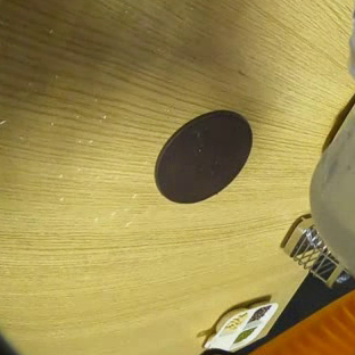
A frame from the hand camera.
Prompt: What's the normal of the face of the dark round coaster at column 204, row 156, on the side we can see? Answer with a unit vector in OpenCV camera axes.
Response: x=0.52, y=0.63, z=-0.57

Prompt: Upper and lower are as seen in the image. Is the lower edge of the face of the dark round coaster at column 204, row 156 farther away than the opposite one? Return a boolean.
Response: True

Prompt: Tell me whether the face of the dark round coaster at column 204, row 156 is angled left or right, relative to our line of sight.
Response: Right

